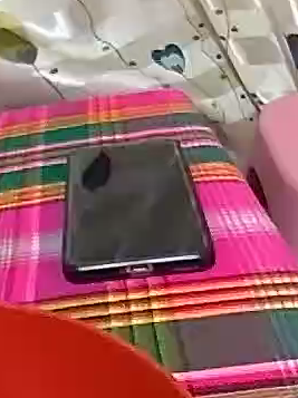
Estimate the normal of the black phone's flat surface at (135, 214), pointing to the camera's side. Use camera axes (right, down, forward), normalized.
x=-0.12, y=-0.89, z=-0.43
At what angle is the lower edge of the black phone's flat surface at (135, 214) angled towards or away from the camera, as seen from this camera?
towards by 63 deg
